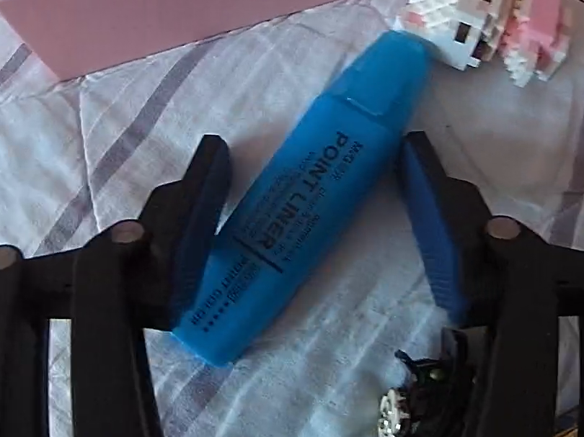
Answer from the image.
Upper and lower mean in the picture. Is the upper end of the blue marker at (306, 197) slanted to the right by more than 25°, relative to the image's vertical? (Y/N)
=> Y
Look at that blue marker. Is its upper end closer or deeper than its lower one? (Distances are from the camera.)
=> deeper
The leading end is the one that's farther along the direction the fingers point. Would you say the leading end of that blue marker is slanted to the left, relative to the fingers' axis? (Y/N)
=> N
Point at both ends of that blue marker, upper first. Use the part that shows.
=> (410, 33) and (193, 352)
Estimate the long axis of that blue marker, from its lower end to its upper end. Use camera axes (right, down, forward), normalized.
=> [0.55, -0.83, 0.09]
